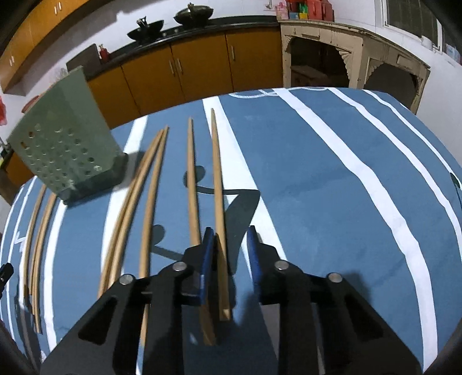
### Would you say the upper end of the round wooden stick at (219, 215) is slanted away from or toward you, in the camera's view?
Away.

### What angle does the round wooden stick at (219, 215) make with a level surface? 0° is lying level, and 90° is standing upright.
0 degrees.

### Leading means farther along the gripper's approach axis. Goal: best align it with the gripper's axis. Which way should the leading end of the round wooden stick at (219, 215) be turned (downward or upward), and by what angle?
Turn it down by 36 degrees.

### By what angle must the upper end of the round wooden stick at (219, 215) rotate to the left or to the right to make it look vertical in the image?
Turn it right by 3 degrees.

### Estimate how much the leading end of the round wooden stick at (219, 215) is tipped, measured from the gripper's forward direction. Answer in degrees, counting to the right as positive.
-6

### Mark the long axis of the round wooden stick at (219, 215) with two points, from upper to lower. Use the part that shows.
(214, 108) and (227, 320)

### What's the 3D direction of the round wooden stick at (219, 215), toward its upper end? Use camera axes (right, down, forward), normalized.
x=-0.09, y=-0.77, z=0.63

